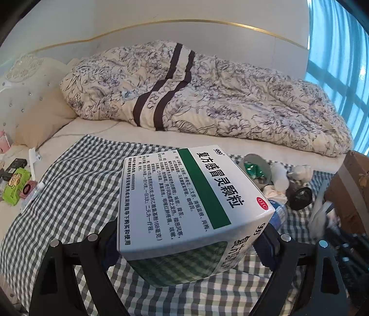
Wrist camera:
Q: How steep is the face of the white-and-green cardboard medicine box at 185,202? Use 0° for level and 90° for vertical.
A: 4 degrees
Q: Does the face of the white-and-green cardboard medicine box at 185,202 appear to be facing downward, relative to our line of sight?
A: No
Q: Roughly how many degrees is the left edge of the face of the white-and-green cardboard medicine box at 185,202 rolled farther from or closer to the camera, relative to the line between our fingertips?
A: 2 degrees farther from the camera
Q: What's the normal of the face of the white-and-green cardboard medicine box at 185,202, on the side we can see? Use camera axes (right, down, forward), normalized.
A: [-0.04, -0.81, -0.58]
